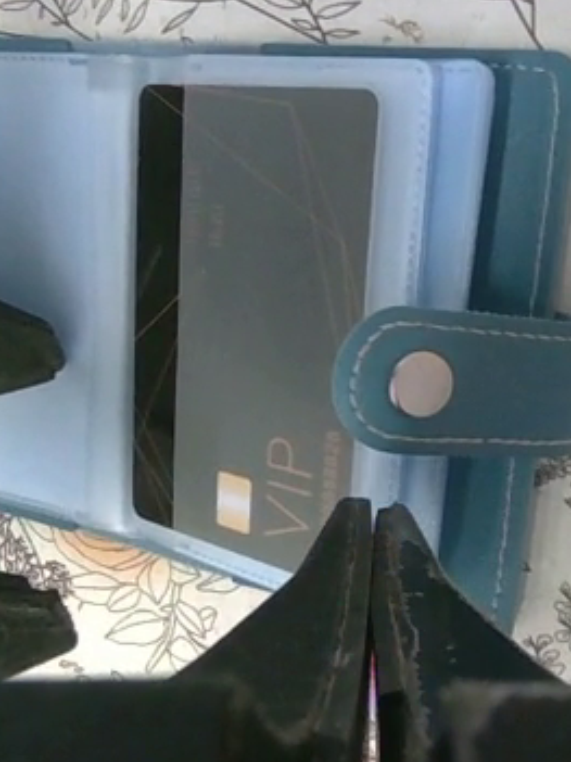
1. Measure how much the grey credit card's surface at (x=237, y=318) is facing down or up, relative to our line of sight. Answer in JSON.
{"direction": "down", "degrees": 7}
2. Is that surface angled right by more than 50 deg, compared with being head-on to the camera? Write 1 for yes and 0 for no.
0
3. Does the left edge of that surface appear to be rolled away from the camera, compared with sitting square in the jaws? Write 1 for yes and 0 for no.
1
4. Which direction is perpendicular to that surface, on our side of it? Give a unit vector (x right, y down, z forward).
x=-0.61, y=0.14, z=-0.78
